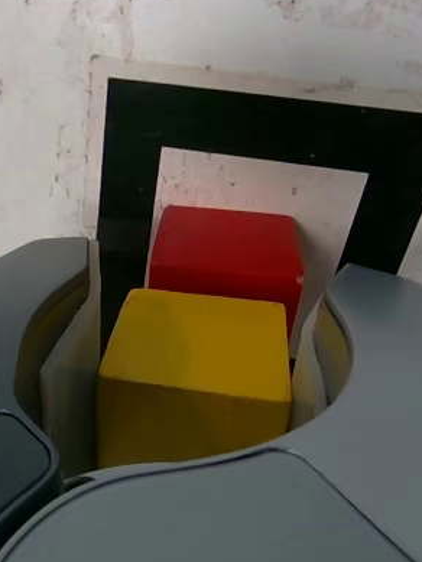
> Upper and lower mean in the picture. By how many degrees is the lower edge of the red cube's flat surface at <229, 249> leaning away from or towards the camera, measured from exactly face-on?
towards by 62 degrees
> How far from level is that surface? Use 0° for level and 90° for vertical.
89 degrees
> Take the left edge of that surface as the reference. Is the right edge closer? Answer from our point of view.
no
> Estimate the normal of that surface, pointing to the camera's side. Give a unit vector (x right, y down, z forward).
[0.10, -0.85, -0.51]
